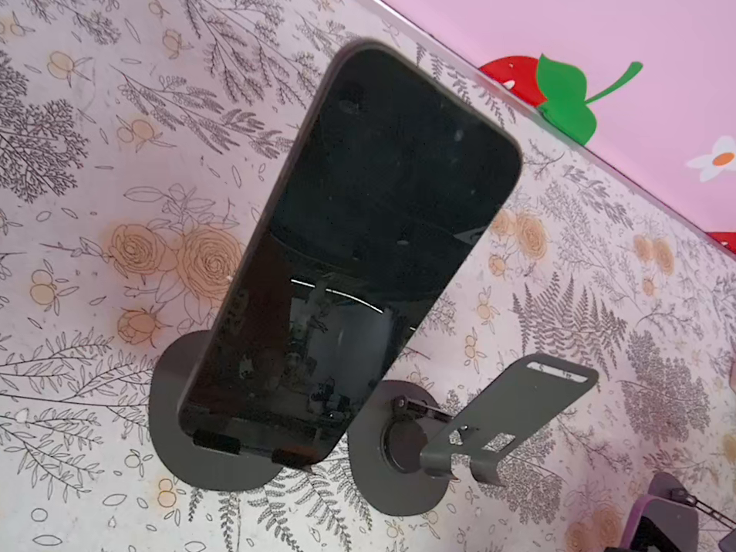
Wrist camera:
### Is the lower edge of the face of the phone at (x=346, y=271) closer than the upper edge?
No

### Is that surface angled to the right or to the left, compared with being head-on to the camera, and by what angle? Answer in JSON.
{"direction": "right", "degrees": 16}

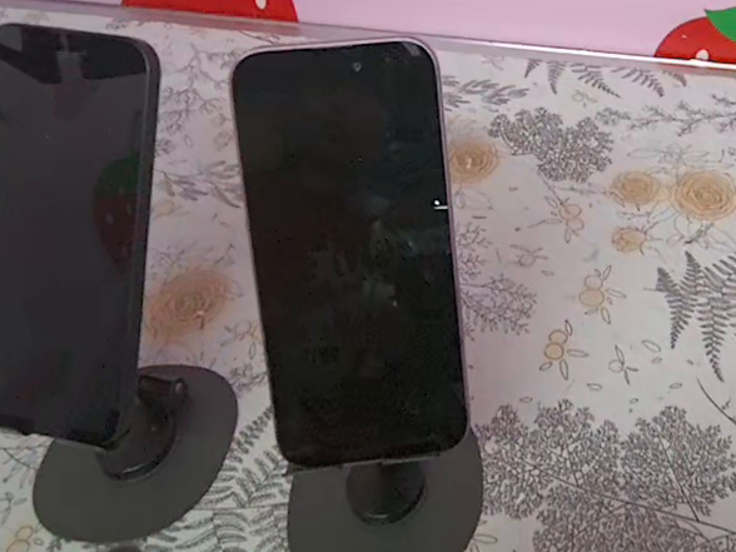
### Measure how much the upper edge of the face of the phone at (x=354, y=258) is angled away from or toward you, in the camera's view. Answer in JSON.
{"direction": "toward", "degrees": 20}

